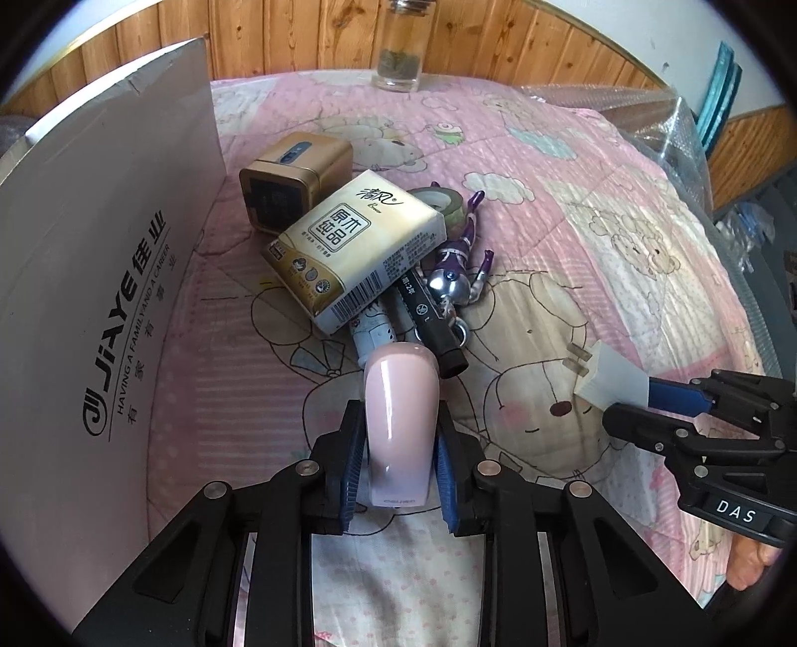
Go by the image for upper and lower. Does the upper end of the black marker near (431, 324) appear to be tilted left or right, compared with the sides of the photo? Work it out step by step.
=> Ends: upper (403, 274); lower (459, 374)
Result: Left.
